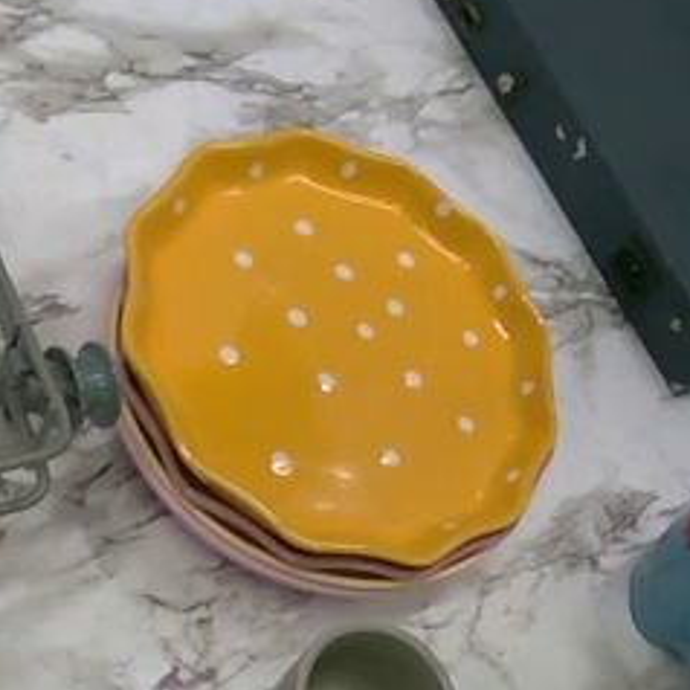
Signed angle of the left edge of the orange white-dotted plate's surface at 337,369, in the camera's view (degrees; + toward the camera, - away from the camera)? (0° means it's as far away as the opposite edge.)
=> 28
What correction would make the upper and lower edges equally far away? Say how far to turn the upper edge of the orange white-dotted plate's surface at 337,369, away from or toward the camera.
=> turn it 30° toward the camera
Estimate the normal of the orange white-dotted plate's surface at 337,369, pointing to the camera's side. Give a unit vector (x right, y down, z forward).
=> x=0.42, y=-0.47, z=-0.77
